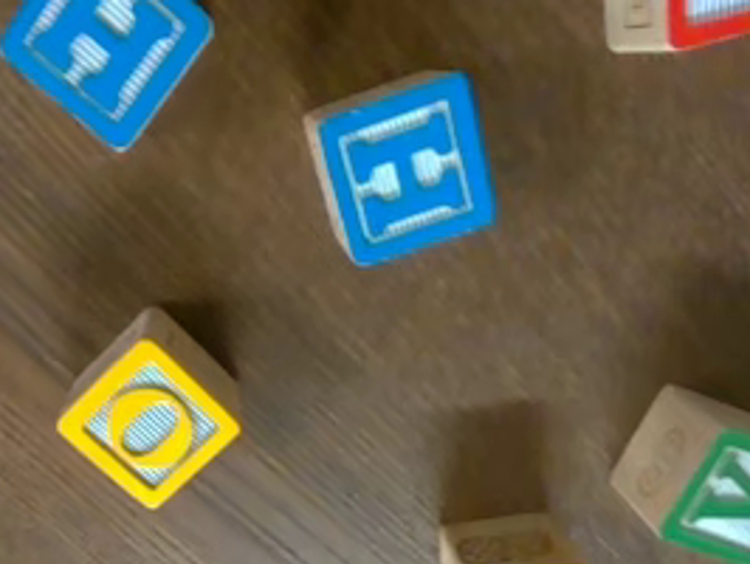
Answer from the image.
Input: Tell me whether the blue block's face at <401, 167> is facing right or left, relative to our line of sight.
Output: right
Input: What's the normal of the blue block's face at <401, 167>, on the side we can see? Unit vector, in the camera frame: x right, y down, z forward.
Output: [0.14, 0.19, -0.97]
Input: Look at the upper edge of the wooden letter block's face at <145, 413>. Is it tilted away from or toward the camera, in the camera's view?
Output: toward
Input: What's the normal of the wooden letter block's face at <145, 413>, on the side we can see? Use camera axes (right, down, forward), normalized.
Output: [0.14, 0.22, -0.97]
